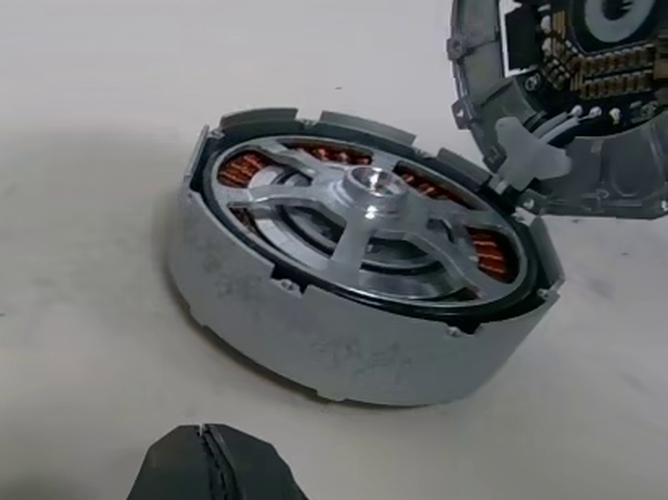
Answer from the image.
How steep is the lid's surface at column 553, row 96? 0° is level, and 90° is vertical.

87 deg.

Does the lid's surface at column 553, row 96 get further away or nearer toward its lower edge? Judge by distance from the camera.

Further away.

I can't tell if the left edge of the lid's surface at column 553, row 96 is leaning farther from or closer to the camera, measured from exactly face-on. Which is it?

Farther from the camera.

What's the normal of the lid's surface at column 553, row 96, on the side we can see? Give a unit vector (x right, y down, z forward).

[-0.56, 0.32, -0.77]

